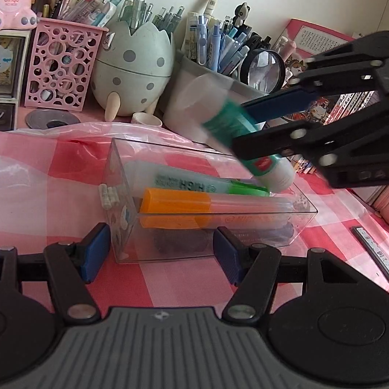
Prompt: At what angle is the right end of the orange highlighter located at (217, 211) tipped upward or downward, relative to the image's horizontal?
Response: Downward by 3 degrees

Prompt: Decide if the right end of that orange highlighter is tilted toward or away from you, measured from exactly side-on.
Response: Away from me

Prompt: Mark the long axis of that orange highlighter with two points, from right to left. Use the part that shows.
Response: (295, 214) and (140, 207)

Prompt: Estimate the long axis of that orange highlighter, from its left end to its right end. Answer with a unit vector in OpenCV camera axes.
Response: x=0.84, y=0.08, z=0.53

